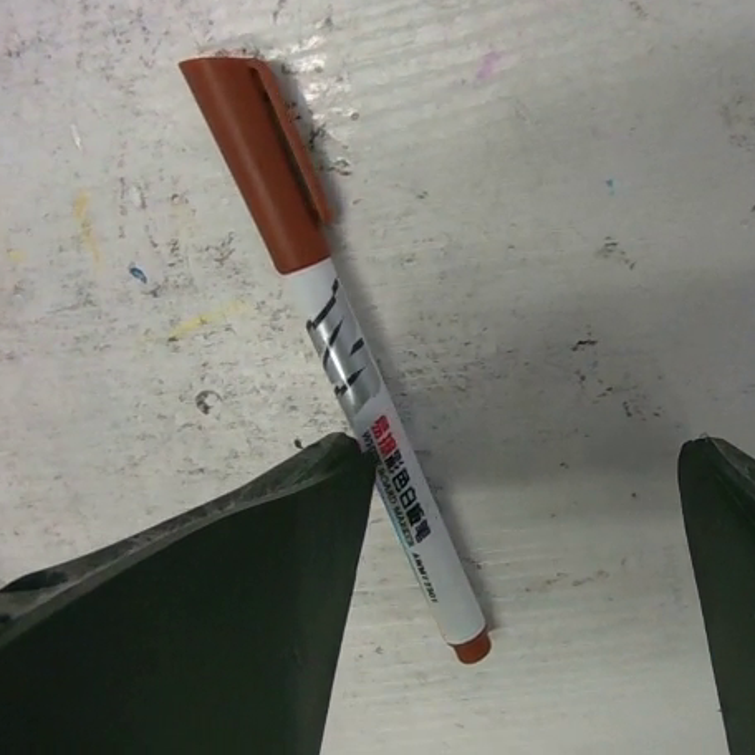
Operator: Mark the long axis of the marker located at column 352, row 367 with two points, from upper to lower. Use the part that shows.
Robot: column 221, row 51 and column 475, row 662
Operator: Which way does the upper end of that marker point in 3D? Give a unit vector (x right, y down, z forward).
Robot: x=-0.36, y=-0.90, z=-0.22
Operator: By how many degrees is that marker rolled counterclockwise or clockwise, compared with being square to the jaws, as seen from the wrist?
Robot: 21 deg counterclockwise
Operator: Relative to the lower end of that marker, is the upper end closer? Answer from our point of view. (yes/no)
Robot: Yes
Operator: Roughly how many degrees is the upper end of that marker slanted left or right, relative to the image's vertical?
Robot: 23 deg left
